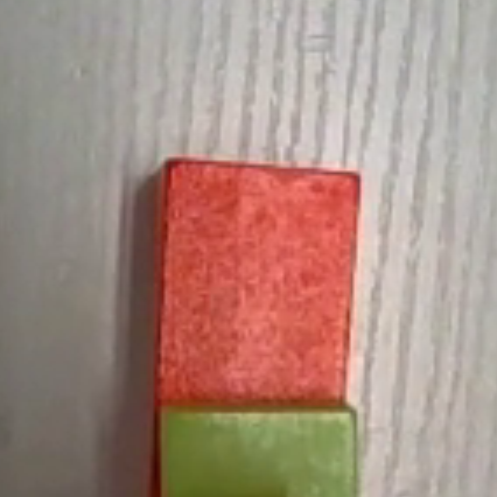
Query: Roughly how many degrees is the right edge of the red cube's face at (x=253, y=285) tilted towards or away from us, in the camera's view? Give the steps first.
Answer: Normal (right, down, forward): (0.12, -0.03, -0.99)
Result: 7 degrees away.
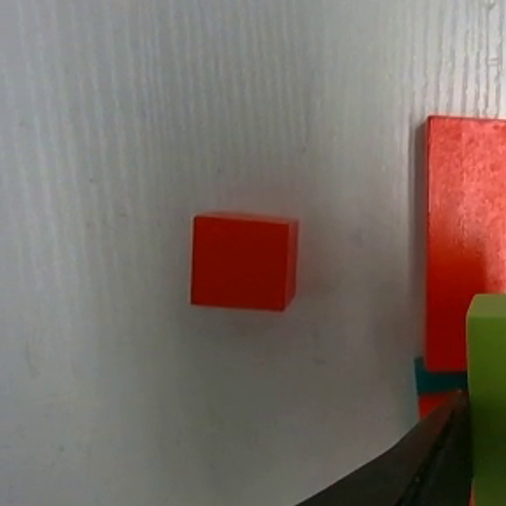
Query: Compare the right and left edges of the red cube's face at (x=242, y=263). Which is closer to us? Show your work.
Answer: Normal (right, down, forward): (-0.14, 0.10, -0.99)
Result: Right.
